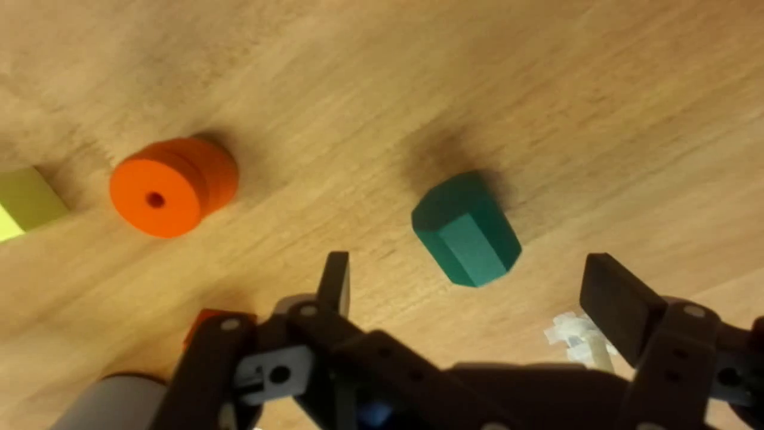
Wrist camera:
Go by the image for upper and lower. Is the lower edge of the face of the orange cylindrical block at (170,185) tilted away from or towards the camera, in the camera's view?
Away from the camera
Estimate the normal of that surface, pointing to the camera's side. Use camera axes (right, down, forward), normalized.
[-0.02, 0.51, -0.86]
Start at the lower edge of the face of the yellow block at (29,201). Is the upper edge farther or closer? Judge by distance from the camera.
Farther
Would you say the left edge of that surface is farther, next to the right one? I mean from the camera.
No
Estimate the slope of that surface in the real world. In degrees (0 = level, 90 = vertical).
90°
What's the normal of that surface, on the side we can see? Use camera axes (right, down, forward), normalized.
[0.94, -0.29, -0.18]
